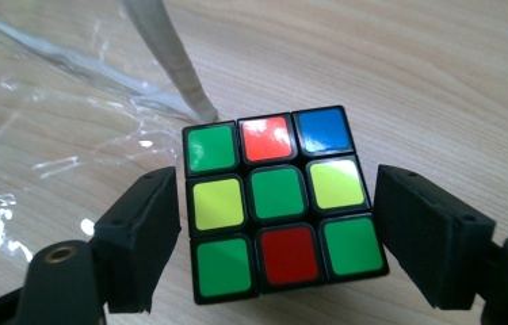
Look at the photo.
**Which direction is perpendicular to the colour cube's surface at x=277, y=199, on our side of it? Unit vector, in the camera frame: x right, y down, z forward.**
(-0.01, -0.34, -0.94)

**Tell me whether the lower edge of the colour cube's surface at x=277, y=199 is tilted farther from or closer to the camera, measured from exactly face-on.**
closer

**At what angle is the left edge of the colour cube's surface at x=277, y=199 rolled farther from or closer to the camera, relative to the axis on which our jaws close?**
farther by 2 degrees

